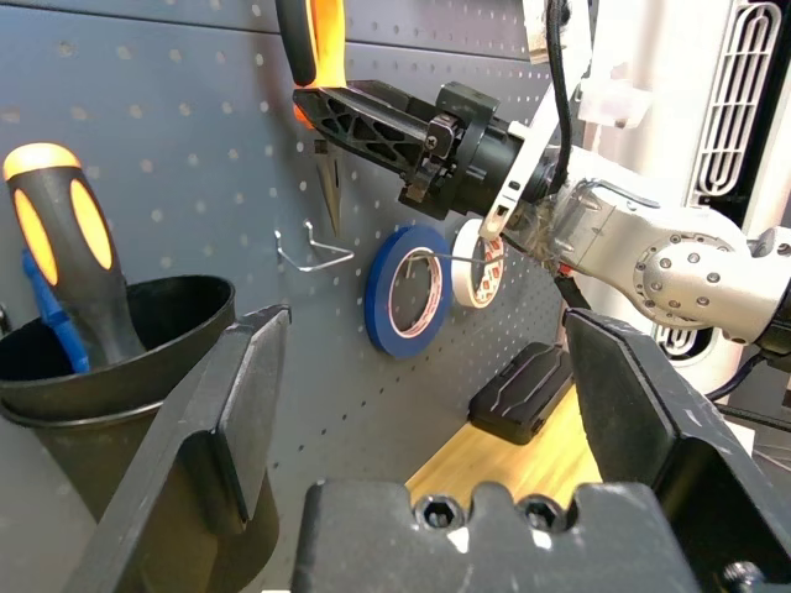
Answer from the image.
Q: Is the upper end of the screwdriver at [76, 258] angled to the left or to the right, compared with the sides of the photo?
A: left
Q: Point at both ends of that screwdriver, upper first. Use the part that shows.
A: [29, 144] and [119, 361]
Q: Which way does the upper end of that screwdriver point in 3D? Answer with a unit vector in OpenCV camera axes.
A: x=-0.24, y=-0.94, z=-0.24
